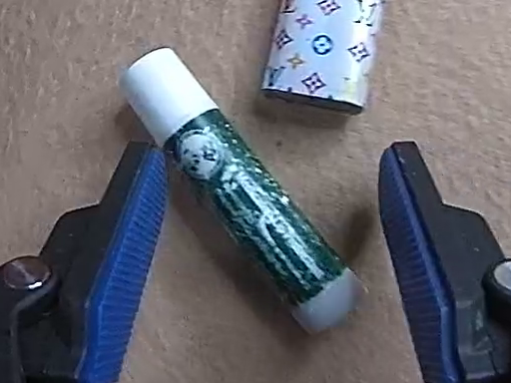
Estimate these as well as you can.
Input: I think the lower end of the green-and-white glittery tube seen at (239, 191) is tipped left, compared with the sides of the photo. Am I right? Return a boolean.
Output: False
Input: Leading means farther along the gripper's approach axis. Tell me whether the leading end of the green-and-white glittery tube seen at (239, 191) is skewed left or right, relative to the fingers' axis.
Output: Left.
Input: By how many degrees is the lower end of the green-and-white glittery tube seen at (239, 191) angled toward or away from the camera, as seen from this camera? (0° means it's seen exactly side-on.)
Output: 8 deg toward.
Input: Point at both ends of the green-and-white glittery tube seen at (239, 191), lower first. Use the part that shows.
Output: (347, 317) and (135, 60)
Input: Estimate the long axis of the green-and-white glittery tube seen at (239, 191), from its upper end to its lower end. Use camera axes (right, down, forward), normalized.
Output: x=0.63, y=0.77, z=-0.11
